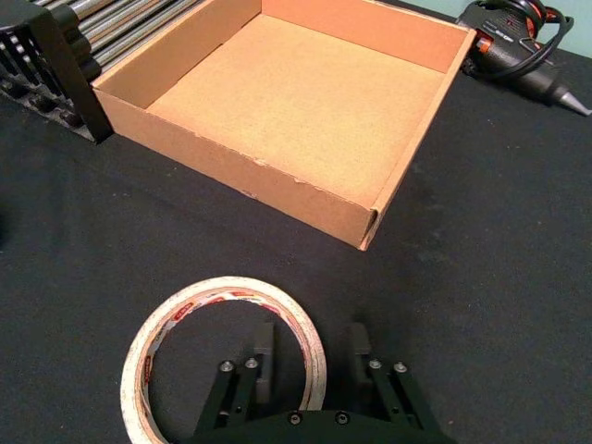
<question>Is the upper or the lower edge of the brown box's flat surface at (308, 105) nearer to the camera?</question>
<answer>lower</answer>
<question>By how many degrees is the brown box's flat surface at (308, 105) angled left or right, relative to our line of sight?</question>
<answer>4° right</answer>
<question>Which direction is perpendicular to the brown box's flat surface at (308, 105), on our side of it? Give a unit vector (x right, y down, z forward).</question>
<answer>x=0.01, y=-0.55, z=-0.84</answer>
